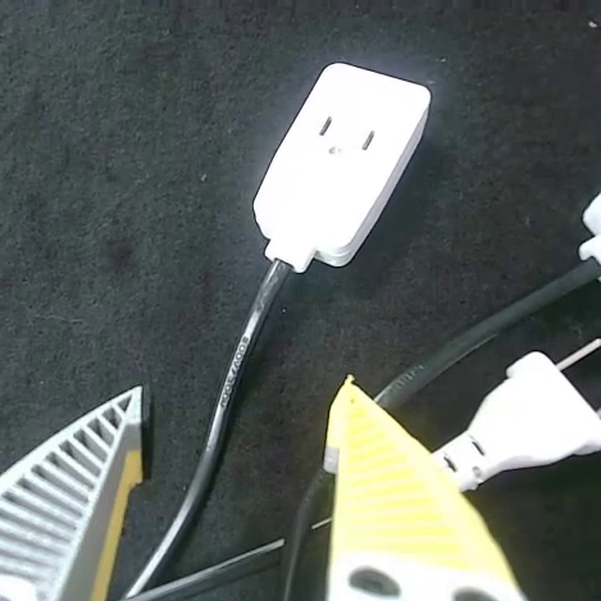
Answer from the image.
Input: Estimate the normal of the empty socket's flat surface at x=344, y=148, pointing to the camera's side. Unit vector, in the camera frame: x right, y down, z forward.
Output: (-0.07, -0.24, -0.97)
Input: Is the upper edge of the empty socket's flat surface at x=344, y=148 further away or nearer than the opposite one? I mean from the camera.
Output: further away
